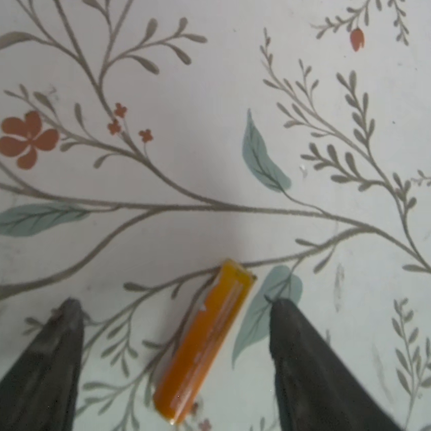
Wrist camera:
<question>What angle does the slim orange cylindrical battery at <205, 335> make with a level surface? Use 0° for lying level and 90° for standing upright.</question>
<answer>1°</answer>
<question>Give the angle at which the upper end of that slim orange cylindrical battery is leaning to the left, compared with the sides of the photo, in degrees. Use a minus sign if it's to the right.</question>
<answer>-28</answer>
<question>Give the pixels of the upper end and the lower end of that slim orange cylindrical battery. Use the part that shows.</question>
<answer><242, 266> and <162, 417></answer>
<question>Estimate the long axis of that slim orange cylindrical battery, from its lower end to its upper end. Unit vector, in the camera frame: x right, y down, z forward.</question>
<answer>(0.52, -0.85, 0.04)</answer>
